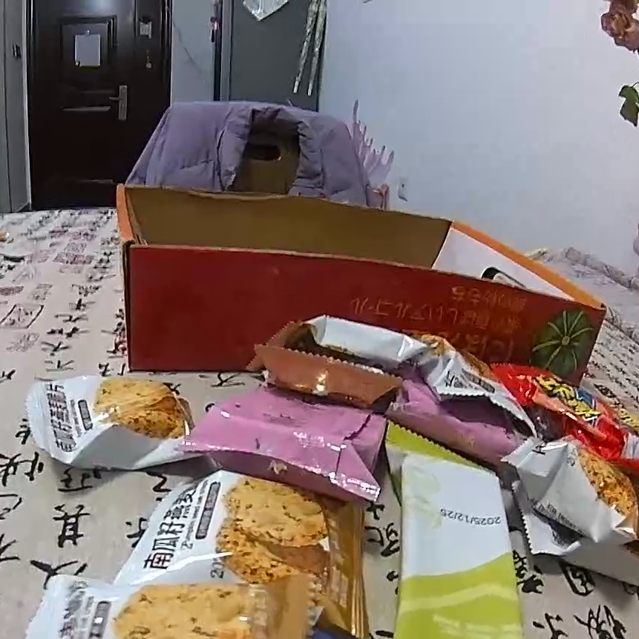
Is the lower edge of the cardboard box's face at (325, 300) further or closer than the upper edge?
Further.
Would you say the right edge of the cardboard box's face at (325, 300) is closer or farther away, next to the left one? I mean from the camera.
Farther away.
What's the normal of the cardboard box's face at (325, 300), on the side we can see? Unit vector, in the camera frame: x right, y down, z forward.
(0.31, 0.43, -0.85)
